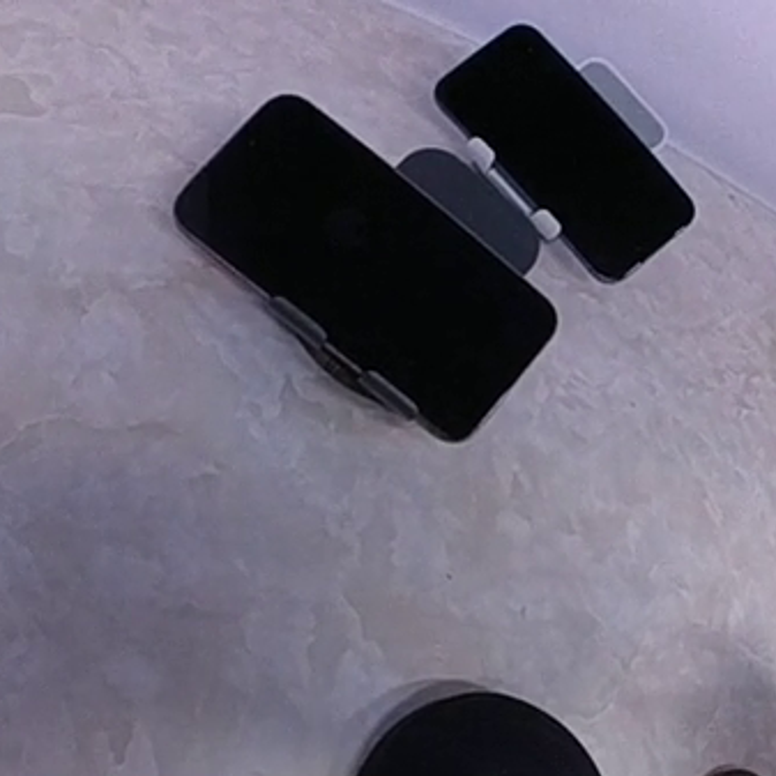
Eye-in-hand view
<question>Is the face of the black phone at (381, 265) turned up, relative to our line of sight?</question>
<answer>Yes.</answer>
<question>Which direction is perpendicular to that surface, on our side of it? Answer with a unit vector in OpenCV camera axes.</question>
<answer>[0.17, -0.08, -0.98]</answer>
